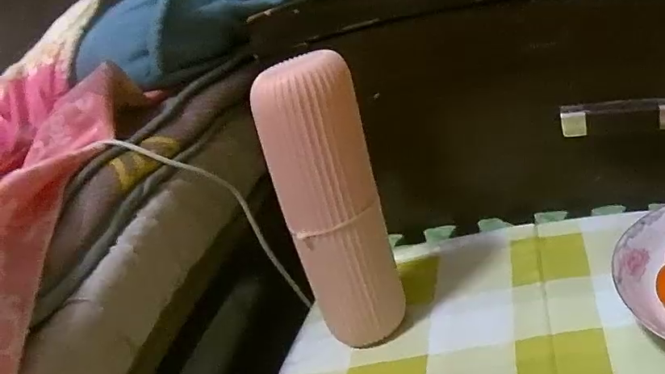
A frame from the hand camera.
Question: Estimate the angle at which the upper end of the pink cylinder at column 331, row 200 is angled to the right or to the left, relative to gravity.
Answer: right by 1 deg

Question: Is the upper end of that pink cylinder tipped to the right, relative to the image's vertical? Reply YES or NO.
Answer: NO

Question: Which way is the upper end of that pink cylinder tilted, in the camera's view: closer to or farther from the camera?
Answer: closer

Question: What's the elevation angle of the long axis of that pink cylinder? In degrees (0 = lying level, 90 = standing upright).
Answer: 89 deg

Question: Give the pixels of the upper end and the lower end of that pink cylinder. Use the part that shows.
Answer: column 295, row 57 and column 377, row 341

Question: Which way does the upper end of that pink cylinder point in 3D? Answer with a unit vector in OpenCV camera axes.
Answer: x=-0.29, y=-0.89, z=-0.35

